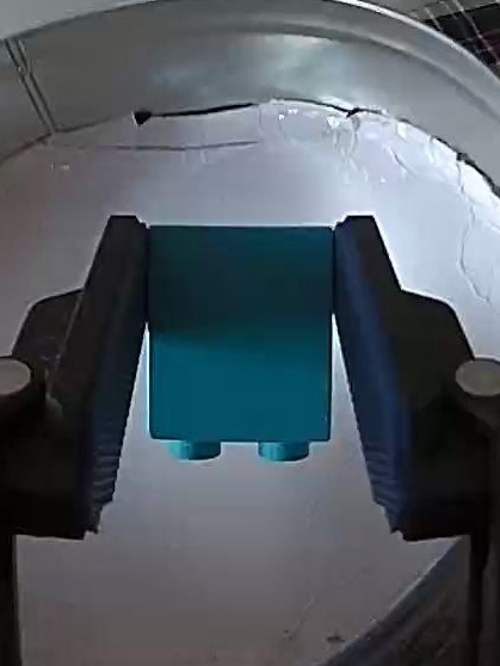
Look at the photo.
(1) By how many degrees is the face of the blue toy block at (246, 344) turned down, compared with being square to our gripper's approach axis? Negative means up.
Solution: -26
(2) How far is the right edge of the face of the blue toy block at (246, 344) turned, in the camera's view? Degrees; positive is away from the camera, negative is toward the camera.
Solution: 1
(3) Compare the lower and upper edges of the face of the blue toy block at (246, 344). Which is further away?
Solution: Lower
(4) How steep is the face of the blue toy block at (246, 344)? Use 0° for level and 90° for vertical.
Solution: 51 degrees
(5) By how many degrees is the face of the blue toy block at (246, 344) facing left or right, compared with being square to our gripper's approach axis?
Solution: 1 degree left
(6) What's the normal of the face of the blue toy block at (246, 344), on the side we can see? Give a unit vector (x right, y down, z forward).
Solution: x=0.02, y=0.19, z=-0.98
